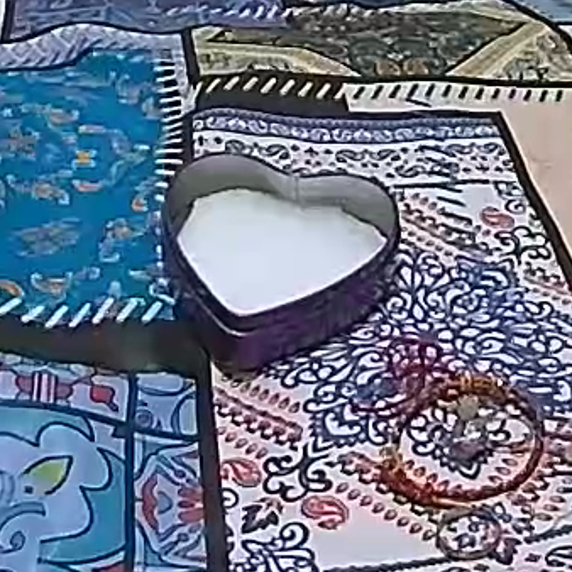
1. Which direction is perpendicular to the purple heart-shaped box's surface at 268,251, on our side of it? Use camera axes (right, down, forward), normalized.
(0.05, -0.66, -0.75)
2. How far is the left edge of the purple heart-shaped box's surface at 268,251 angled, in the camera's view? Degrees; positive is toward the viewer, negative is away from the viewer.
4
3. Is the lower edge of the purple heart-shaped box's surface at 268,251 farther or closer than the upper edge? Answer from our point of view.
closer
